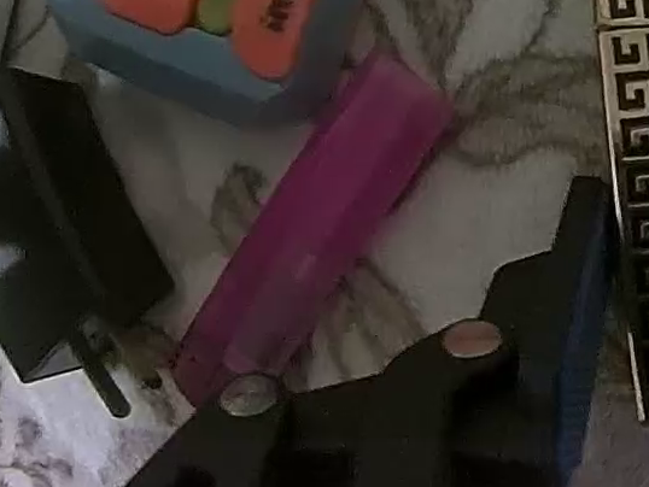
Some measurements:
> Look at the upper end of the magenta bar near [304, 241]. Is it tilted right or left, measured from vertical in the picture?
right
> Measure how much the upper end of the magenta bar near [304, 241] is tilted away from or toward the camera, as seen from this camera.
toward the camera by 19°
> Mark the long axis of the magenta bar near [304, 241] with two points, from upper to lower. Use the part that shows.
[423, 78] and [194, 406]
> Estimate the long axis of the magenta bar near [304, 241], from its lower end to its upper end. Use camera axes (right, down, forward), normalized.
(0.57, -0.77, -0.28)
